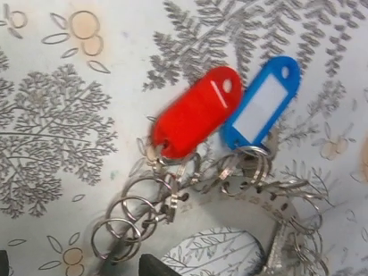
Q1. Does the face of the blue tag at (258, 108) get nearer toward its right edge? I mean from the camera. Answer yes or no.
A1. No

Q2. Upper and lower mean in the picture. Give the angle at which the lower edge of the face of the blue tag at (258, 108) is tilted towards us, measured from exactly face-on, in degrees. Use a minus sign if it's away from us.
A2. -7

